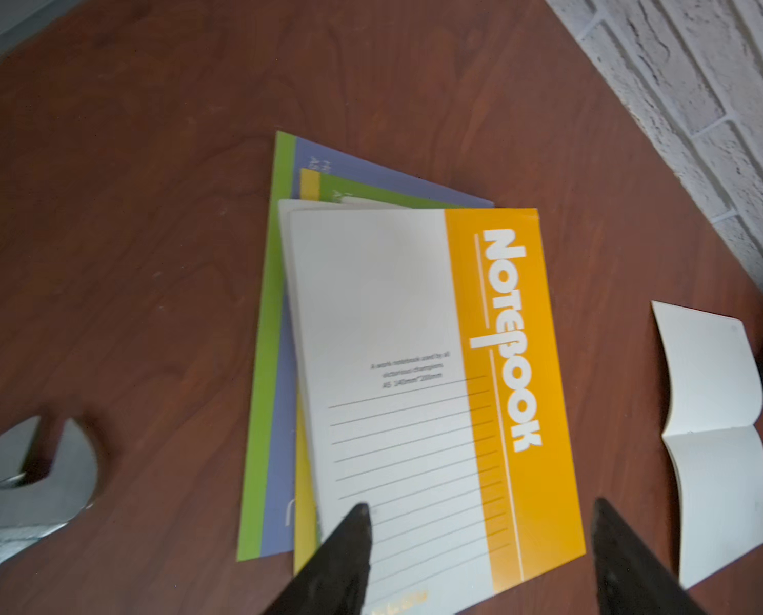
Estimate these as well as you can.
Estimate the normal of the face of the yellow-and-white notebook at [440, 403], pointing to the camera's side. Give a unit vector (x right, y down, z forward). x=0.20, y=-0.13, z=-0.97
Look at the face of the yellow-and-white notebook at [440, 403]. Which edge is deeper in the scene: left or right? The right edge.
